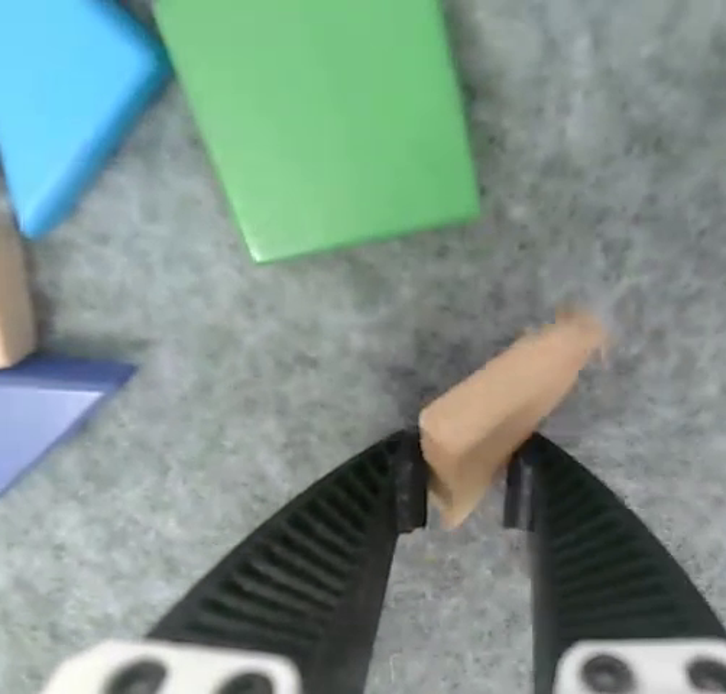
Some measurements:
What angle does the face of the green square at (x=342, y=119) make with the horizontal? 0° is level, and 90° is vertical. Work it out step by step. Normal (right, down, forward): x=-0.11, y=0.39, z=-0.91
Up: x=-0.13, y=0.42, z=-0.90
Result: 2 deg
